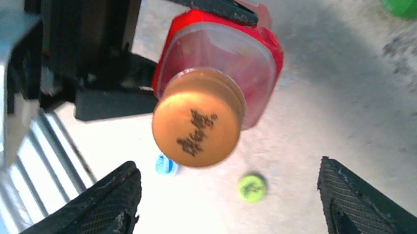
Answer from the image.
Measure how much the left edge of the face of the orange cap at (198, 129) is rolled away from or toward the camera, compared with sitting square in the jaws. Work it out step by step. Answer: Normal (right, down, forward): [-0.12, 0.43, -0.89]
Line between the fingertips: [1.00, 0.00, -0.08]
Result: away from the camera by 3 degrees
